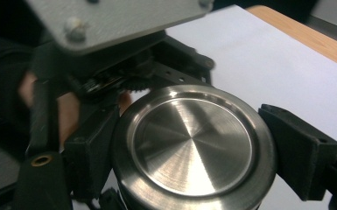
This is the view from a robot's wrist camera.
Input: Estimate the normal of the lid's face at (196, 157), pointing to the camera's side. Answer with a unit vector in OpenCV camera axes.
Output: (0.00, -0.57, -0.82)
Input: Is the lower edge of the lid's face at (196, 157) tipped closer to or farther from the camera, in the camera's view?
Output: closer to the camera
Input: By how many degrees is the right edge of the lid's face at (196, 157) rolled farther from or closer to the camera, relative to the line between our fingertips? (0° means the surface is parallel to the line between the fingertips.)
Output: farther from the camera by 1°
